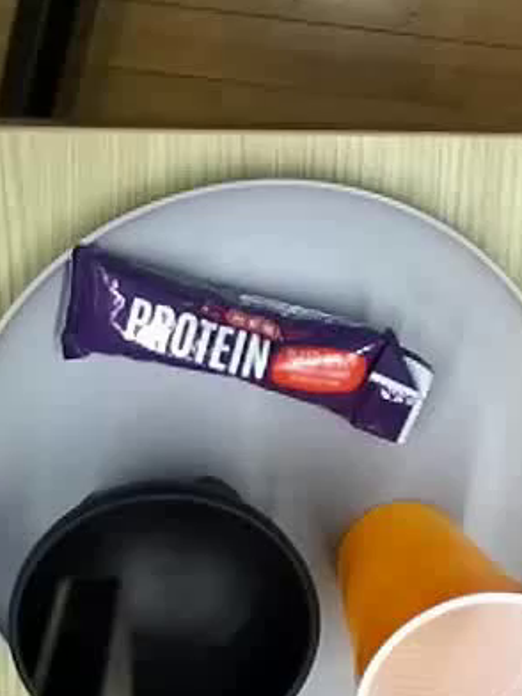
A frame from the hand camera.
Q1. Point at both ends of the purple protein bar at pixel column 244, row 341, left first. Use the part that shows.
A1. column 60, row 290 and column 428, row 393

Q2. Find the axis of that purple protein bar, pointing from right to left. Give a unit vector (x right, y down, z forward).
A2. (-0.96, -0.27, -0.03)

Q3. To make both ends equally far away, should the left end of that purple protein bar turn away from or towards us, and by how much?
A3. Turn it 1 deg away from us.

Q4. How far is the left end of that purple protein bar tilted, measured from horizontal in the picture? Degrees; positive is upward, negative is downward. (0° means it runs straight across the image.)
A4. 16

